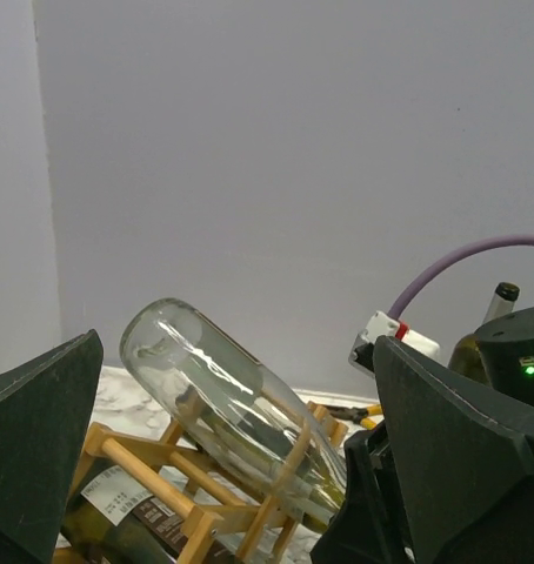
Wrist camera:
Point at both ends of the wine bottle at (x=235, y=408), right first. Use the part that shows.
(x=339, y=510) and (x=139, y=313)
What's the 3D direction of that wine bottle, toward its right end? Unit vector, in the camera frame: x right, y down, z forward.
(0.73, 0.64, -0.24)
